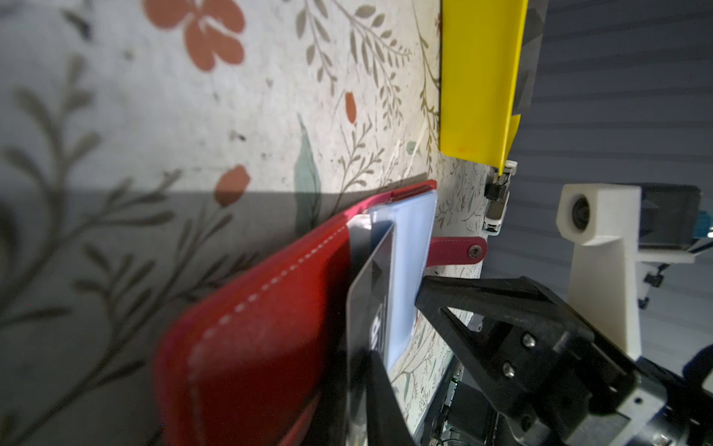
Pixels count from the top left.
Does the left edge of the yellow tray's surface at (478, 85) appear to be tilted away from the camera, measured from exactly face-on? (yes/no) yes
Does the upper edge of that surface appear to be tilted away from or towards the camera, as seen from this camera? towards
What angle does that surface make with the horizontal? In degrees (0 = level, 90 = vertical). 77°
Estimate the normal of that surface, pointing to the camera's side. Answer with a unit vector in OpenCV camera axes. x=-0.71, y=0.48, z=-0.52
